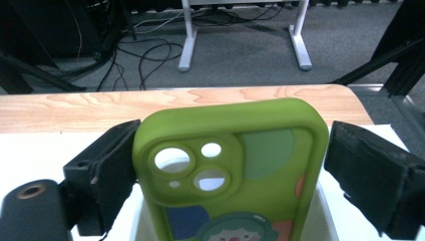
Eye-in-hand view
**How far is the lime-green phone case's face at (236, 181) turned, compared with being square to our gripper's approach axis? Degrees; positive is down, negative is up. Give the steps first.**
Normal (right, down, forward): [0.09, 0.46, -0.88]
Fingers: [-0.01, -0.31, 0.95]
Result: 9

